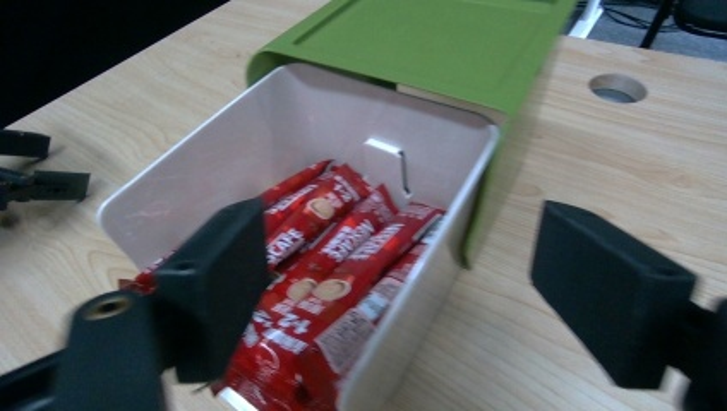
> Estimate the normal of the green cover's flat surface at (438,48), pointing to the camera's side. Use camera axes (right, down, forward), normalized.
[-0.09, -0.65, -0.76]
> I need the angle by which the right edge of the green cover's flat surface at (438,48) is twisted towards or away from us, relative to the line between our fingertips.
Towards by 6 deg
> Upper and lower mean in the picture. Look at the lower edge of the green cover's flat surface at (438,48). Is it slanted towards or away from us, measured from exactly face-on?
Towards
